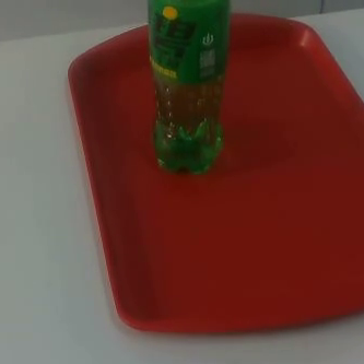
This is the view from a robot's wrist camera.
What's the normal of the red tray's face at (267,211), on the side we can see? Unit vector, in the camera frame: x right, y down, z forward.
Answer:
x=0.00, y=-0.74, z=-0.68
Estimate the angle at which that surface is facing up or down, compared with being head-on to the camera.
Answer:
45 deg up
